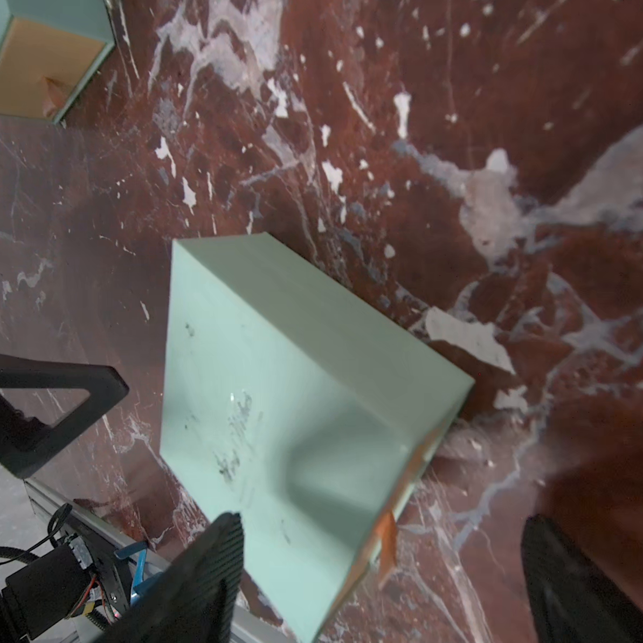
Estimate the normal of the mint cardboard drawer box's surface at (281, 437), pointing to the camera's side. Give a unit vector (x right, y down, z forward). x=-0.68, y=0.22, z=-0.70
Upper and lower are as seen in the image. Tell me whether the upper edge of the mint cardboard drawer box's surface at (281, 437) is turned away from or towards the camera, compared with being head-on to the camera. Towards
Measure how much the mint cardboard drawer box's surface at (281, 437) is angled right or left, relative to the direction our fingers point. Left by 34°
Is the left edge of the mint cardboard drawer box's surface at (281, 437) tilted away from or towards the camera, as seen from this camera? Away
